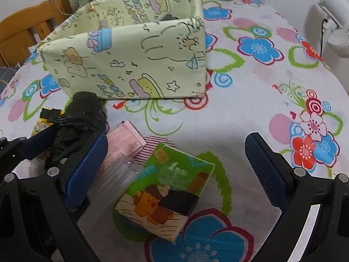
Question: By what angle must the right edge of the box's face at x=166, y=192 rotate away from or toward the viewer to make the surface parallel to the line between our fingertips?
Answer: turn it away from the viewer by 4°

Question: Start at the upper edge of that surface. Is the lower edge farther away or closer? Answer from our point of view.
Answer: closer

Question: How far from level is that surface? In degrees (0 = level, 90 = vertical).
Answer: 3°

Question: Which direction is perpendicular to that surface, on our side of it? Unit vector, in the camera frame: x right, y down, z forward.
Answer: (-0.07, -0.53, -0.85)

